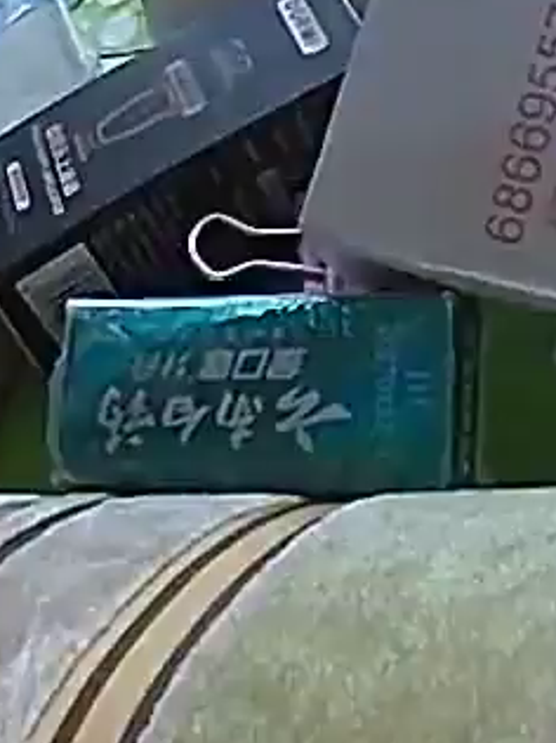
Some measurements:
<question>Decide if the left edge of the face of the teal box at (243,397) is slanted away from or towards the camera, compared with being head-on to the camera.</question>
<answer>Away from the camera.</answer>
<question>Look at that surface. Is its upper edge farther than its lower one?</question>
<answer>Yes.</answer>
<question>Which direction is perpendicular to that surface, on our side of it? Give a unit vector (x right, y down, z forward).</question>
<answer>x=-0.41, y=-0.15, z=-0.90</answer>
